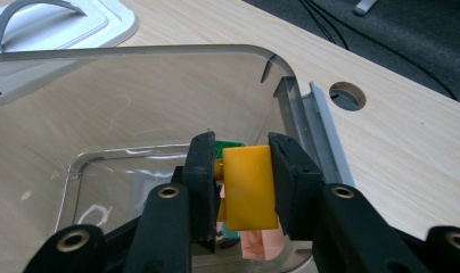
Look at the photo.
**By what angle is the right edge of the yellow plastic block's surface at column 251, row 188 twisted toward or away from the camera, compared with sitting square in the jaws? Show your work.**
Normal (right, down, forward): (-0.03, -0.16, -0.99)
Line between the fingertips: (1.00, 0.01, 0.04)
Result: Toward the camera by 4 degrees.

